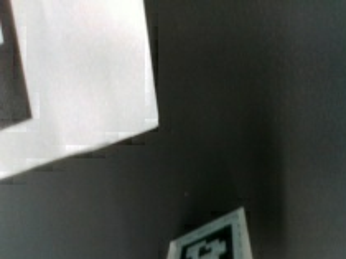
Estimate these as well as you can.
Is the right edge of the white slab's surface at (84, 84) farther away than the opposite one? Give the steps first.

Normal (right, down, forward): [-0.14, 0.17, -0.97]
Result: Nope.

